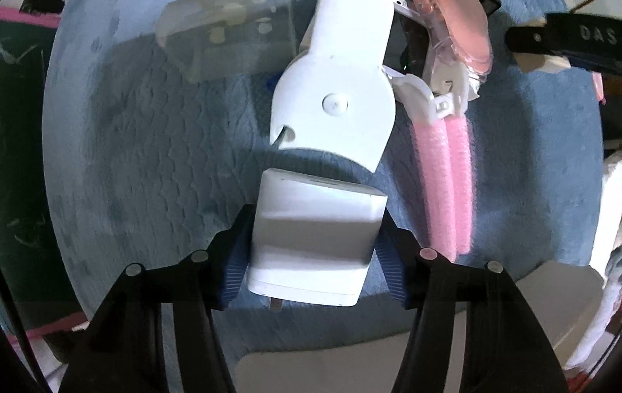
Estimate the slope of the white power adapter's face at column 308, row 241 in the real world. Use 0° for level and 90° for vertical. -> 2°.
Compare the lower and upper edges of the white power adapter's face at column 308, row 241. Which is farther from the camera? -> The lower edge.
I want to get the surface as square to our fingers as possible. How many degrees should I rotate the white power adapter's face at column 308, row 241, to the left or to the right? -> Turn it 2° to the left.
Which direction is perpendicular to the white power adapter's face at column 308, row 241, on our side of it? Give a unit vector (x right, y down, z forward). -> (0.05, 0.19, -0.98)
